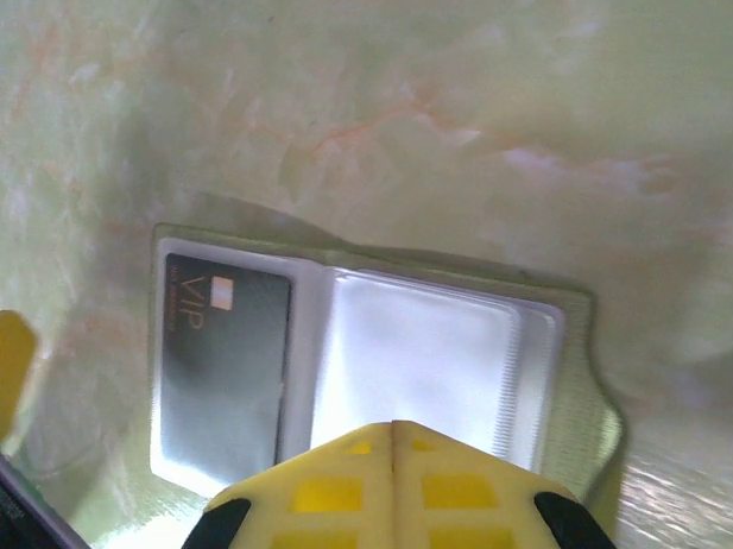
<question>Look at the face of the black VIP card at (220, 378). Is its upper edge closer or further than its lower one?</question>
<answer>closer</answer>
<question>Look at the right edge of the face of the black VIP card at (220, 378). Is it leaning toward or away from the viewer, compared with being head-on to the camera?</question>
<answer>toward</answer>
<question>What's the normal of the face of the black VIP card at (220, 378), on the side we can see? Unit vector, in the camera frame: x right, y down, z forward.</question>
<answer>[-0.38, 0.17, -0.91]</answer>
